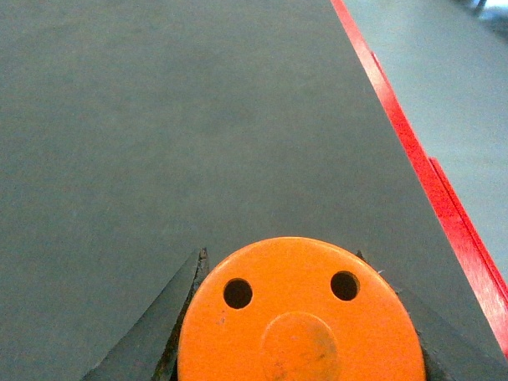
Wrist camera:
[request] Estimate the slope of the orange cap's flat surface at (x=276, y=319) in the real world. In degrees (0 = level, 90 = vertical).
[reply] 20°
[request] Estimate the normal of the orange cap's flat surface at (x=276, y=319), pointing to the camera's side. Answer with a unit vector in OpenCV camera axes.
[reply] x=-0.02, y=-0.40, z=-0.92
